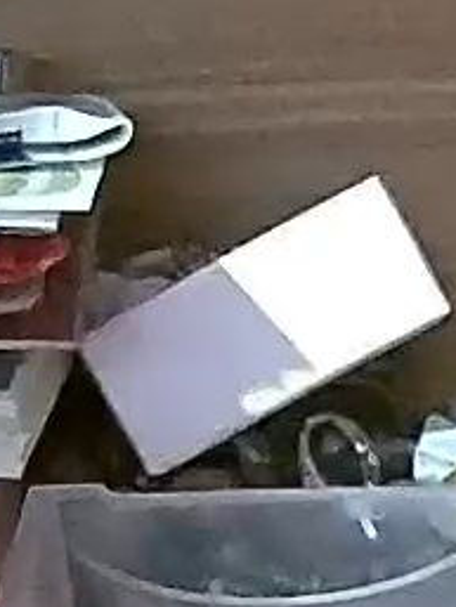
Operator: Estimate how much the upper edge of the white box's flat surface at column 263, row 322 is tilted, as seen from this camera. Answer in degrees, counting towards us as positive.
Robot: -3
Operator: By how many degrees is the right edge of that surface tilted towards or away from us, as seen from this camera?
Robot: 2° towards us.
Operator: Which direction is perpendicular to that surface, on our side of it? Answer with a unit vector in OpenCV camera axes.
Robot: x=-0.06, y=-0.07, z=-1.00
